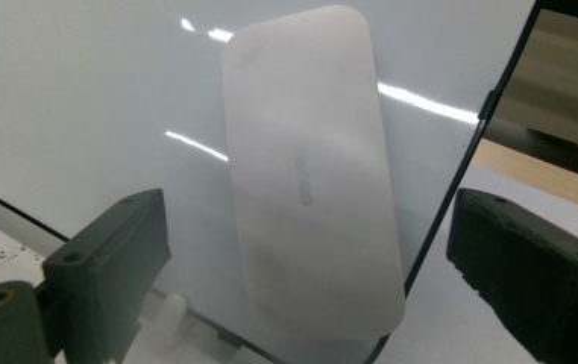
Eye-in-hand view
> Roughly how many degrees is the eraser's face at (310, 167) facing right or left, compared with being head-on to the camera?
8° left
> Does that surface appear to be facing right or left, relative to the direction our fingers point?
Left
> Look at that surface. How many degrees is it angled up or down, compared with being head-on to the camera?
3° up
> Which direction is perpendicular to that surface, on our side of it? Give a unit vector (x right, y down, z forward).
(-0.20, -0.01, -0.98)
